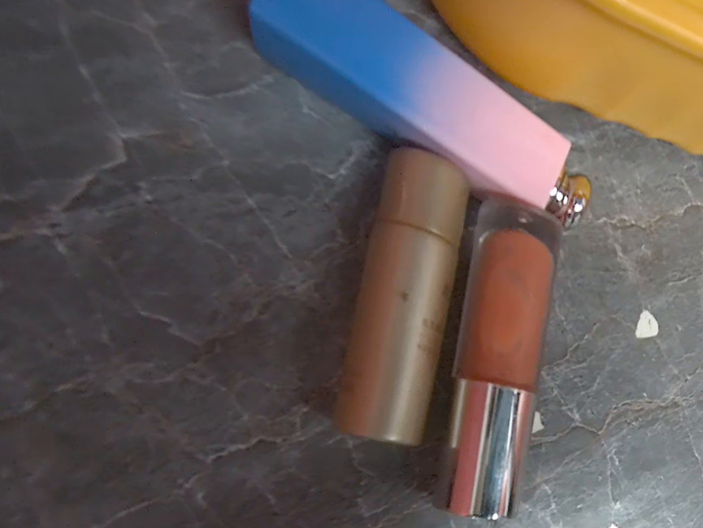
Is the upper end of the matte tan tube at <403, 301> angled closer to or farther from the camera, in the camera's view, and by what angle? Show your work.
Ends: upper <432, 154>; lower <377, 440>
Axis, lower to upper (right, down, forward): [0.24, -0.96, 0.17]
Result: farther by 8 deg

